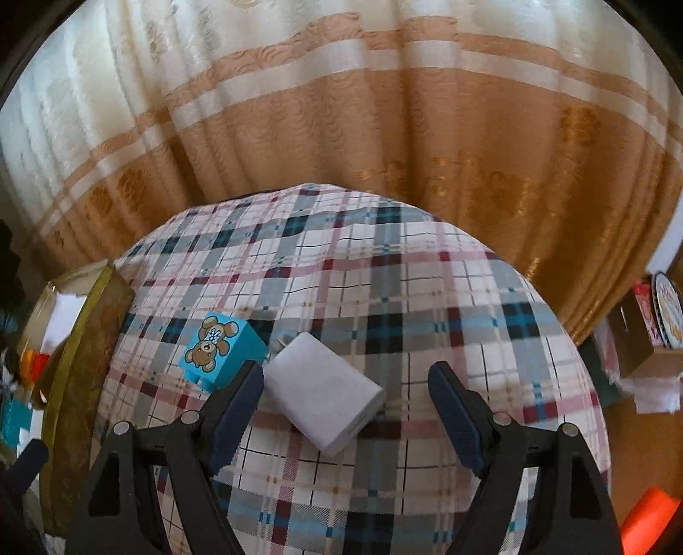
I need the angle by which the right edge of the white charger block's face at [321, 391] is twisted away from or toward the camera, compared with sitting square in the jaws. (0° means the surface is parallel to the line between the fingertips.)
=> Toward the camera by 11 deg.
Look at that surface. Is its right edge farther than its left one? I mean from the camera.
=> No.
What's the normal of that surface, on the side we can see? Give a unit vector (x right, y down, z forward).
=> [-0.20, -0.67, -0.72]
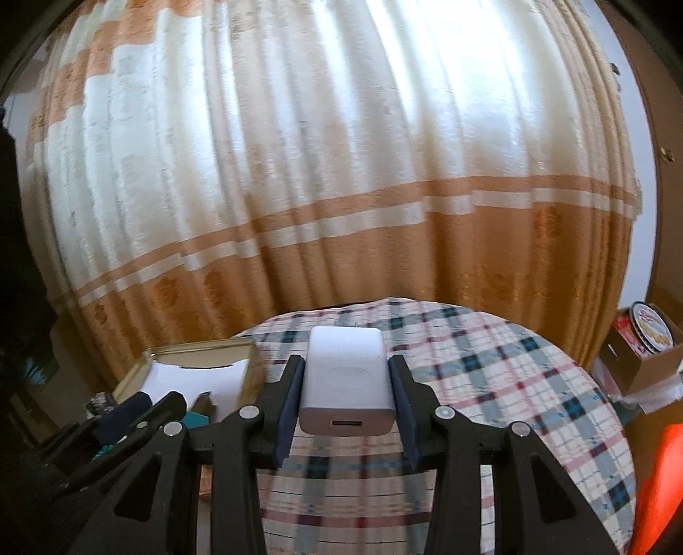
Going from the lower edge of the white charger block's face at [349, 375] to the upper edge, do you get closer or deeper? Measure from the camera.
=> Deeper.
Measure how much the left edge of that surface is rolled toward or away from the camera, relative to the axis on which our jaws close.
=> Toward the camera by 1 deg.
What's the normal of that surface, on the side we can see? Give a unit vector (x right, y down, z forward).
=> [0.01, -0.87, -0.49]
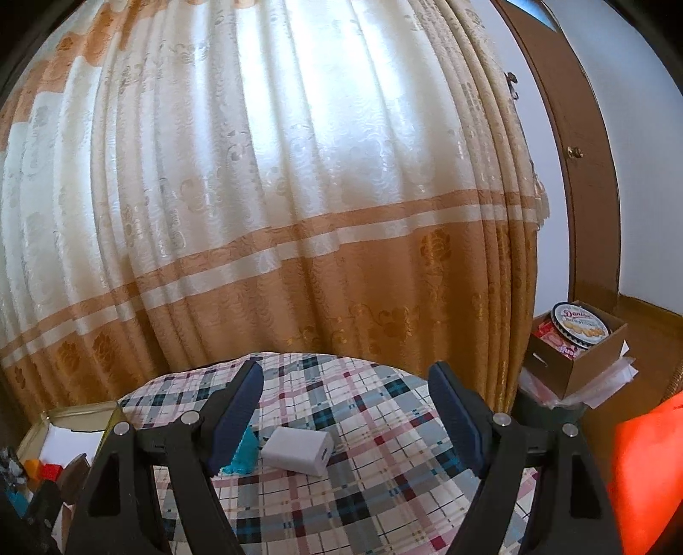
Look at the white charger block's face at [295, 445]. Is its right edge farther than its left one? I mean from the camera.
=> No.
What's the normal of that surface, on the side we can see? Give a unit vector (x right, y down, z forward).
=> [-0.23, -0.94, -0.26]
